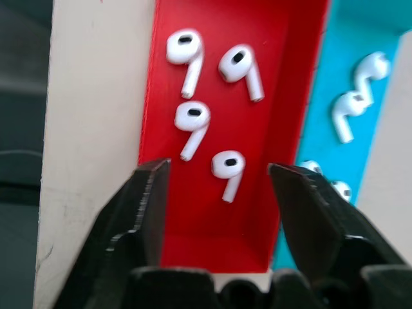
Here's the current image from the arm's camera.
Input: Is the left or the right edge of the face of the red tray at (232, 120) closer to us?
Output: Left
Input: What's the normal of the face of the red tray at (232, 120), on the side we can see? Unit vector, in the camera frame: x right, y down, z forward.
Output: (0.20, 0.21, -0.96)
